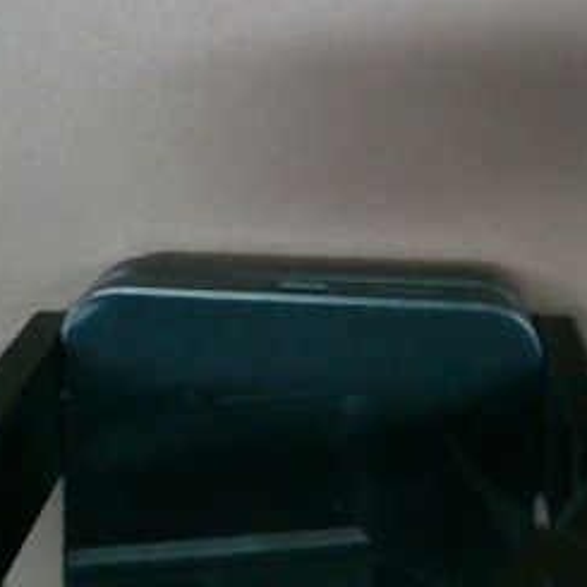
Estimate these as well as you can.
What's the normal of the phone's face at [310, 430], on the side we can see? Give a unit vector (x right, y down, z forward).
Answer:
[-0.10, 0.35, -0.93]
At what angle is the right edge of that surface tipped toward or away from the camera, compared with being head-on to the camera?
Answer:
toward the camera by 5°
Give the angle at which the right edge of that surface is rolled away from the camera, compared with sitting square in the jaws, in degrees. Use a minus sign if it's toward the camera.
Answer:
-2
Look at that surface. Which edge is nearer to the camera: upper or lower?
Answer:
the upper edge
